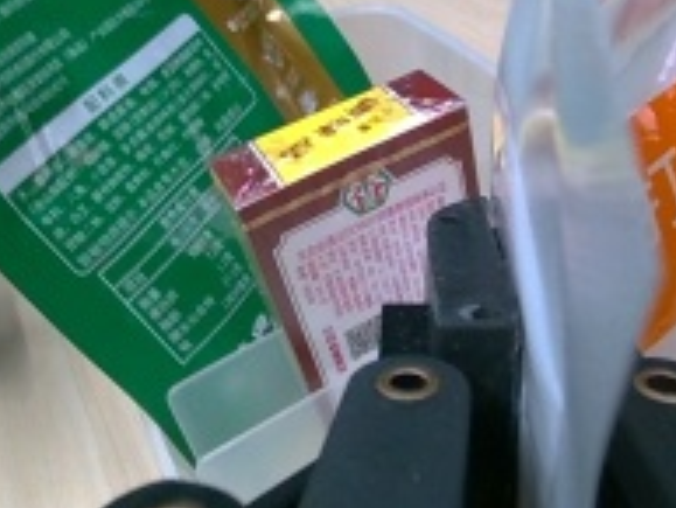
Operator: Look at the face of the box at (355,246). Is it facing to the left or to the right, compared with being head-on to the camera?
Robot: to the right
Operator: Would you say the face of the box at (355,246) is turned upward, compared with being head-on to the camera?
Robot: no
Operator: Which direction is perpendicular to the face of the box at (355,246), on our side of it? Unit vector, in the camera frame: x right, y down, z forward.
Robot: x=0.41, y=0.55, z=-0.72
